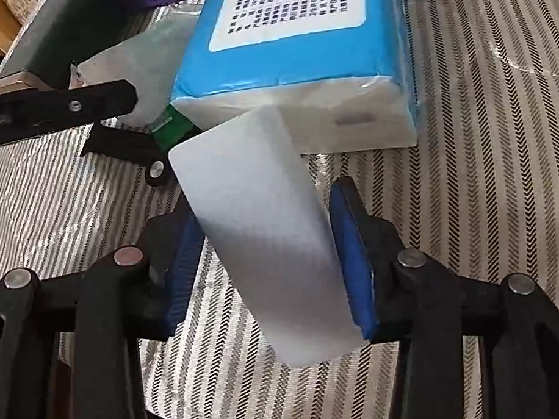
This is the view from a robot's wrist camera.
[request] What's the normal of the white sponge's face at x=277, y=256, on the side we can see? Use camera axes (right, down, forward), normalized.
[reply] (-0.06, 0.30, -0.95)
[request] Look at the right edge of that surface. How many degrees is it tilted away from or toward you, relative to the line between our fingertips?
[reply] Toward me by 5°.
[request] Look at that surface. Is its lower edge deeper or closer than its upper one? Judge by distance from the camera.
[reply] Deeper.
